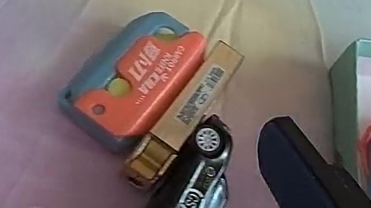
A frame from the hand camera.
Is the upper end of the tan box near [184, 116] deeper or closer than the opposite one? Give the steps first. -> Ends: upper [231, 46]; lower [133, 183]
Axis, lower to upper (right, down, forward): (0.50, -0.70, 0.51)
Result: Deeper.
